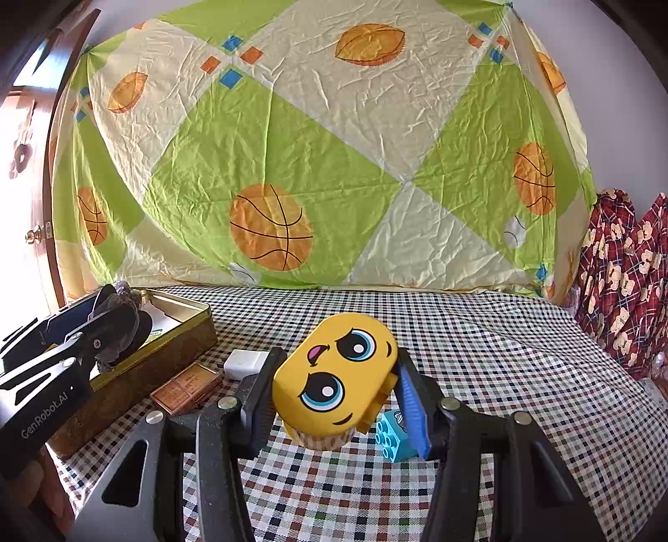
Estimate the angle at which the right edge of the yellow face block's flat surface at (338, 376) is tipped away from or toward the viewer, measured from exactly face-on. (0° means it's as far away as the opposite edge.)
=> 3 degrees away from the viewer
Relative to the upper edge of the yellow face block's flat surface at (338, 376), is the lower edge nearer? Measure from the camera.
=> Yep
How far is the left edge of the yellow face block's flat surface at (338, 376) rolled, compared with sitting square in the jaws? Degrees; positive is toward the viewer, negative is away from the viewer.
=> 2
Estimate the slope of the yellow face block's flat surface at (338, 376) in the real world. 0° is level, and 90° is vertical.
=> 22 degrees
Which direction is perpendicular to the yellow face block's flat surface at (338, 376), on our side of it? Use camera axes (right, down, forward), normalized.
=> x=0.03, y=-0.78, z=-0.62
